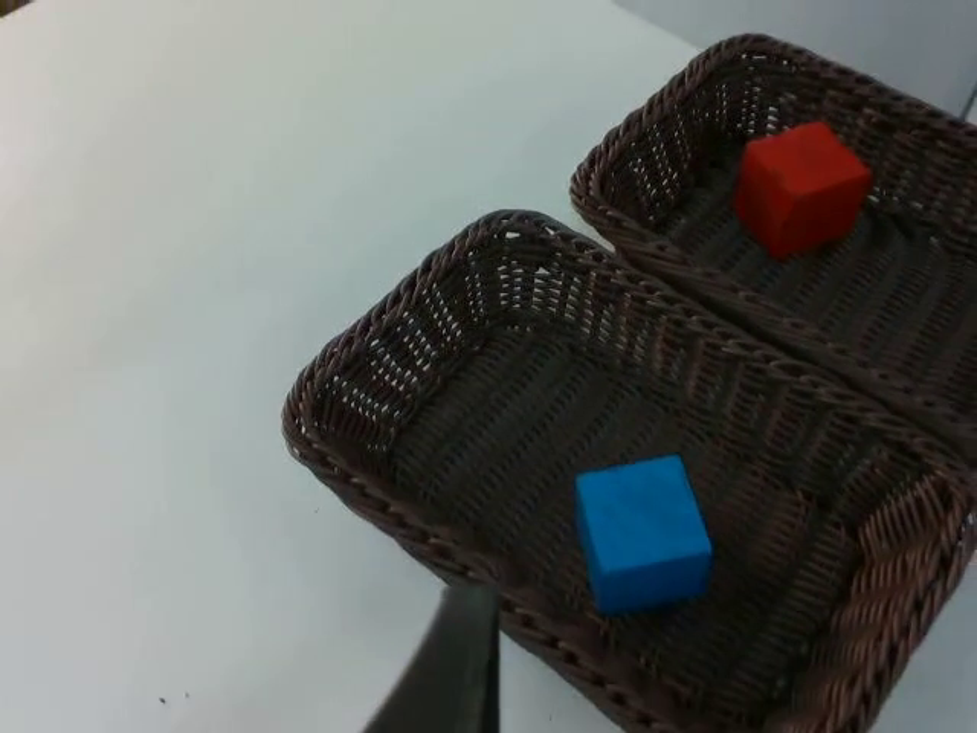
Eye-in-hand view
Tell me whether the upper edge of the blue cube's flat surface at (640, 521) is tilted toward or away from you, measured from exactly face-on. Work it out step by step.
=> Normal (right, down, forward): [-0.05, -0.57, -0.82]
Result: away
